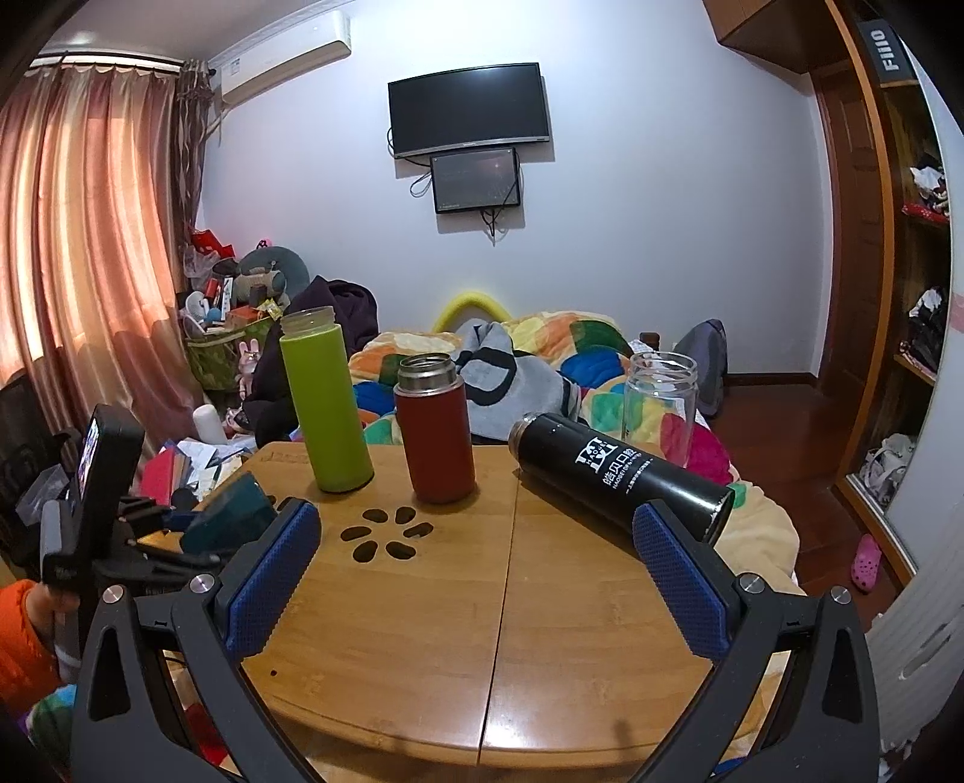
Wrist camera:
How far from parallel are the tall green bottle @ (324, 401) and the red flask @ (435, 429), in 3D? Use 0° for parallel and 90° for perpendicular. 2 degrees
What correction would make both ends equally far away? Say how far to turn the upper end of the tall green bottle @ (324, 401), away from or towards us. Turn it away from us by 19 degrees
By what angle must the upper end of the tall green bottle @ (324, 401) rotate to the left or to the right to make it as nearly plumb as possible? 0 degrees
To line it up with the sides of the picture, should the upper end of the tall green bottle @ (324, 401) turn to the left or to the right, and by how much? Turn it right by 13 degrees
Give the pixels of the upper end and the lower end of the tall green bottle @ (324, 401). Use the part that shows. (306, 309) and (347, 493)
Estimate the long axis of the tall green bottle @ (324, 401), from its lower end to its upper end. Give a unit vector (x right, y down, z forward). (-0.07, -0.94, -0.34)
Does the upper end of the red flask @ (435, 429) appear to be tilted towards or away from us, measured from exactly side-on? Towards
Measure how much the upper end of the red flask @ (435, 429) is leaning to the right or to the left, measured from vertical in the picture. Left by 9 degrees
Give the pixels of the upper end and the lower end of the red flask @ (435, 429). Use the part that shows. (424, 354) and (447, 504)
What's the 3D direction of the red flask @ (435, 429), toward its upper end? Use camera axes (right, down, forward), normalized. (-0.10, -0.95, -0.31)
